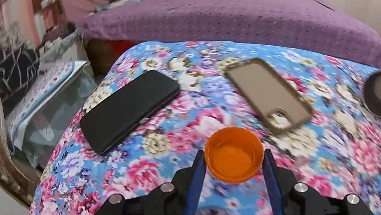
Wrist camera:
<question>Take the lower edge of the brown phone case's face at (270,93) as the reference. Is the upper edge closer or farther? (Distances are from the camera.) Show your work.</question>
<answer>Normal (right, down, forward): (-0.16, -0.68, -0.72)
Result: Farther.</answer>
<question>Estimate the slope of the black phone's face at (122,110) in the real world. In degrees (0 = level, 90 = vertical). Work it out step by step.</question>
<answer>Normal (right, down, forward): (-0.08, -0.69, -0.72)
Up: (-0.13, -0.73, -0.67)
Result: 5°.</answer>
